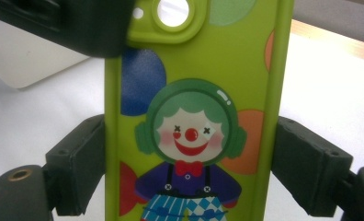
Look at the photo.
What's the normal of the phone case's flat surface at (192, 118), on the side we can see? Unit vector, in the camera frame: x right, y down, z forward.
[0.03, 0.16, -0.99]
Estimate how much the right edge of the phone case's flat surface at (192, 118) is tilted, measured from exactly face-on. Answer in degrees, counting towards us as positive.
-5
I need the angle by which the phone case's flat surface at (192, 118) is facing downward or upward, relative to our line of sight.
Downward by 11°.
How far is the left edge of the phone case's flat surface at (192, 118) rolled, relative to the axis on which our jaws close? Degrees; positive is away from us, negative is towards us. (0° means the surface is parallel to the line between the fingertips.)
2
